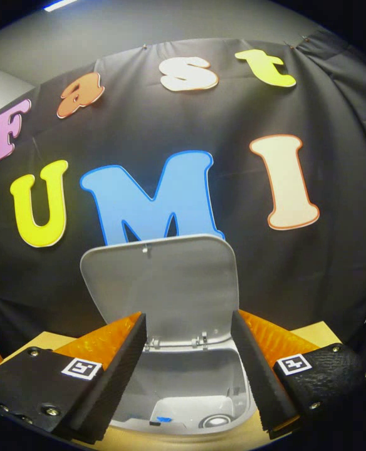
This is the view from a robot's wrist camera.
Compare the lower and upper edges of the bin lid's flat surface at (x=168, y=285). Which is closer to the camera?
the upper edge
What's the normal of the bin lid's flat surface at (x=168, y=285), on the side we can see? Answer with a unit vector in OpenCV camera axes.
(0.01, 0.16, -0.99)
